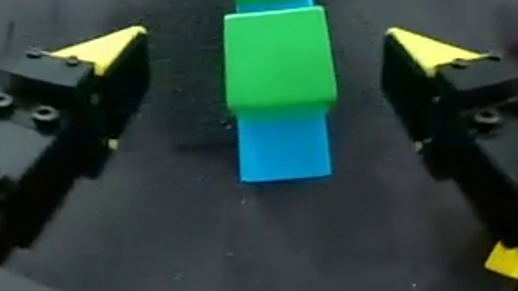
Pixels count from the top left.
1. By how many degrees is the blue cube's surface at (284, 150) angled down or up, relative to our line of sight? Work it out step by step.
Normal (right, down, forward): x=-0.06, y=0.07, z=-1.00
Result: 5° down
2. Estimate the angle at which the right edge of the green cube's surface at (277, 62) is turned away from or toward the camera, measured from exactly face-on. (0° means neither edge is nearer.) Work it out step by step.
Normal (right, down, forward): x=-0.09, y=0.01, z=-1.00
Result: 3° toward the camera
